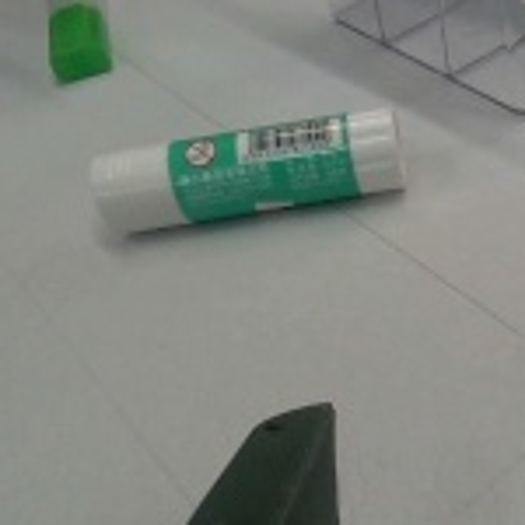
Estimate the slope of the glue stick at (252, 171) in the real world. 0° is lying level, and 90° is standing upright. 1°
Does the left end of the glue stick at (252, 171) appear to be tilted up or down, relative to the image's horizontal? Down
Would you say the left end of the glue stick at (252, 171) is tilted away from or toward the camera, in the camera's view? Away
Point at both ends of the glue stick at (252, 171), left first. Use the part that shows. (93, 195) and (401, 149)
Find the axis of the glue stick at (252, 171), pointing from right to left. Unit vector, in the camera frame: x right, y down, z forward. [-0.96, 0.16, 0.25]
